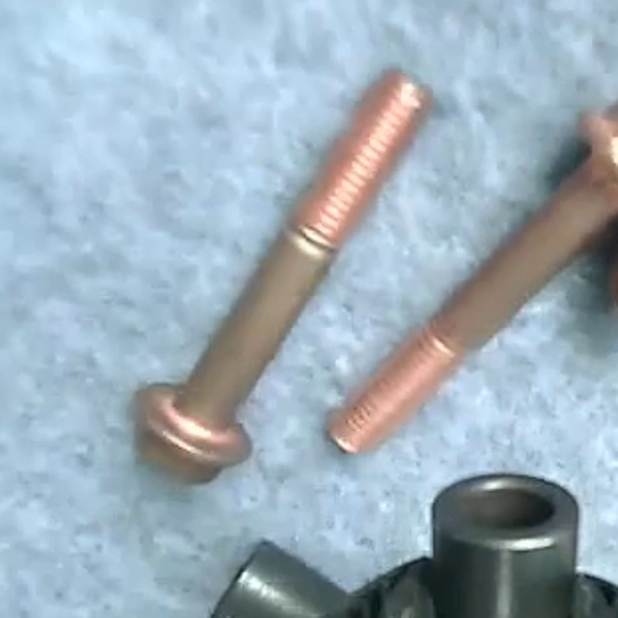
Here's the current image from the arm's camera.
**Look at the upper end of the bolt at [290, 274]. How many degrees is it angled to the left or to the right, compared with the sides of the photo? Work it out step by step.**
Ends: upper [414, 80]; lower [163, 470]
Result: 33° right

